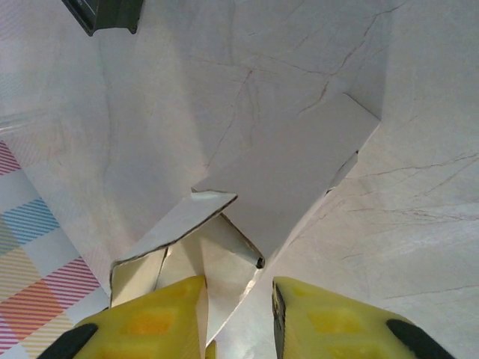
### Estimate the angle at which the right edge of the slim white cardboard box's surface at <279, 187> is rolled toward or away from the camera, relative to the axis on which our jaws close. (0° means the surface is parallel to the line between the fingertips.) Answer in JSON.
{"direction": "away", "degrees": 10}

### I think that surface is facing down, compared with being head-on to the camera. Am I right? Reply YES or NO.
NO

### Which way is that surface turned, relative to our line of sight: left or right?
Right.

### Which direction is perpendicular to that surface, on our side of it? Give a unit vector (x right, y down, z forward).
x=0.17, y=-0.70, z=-0.69

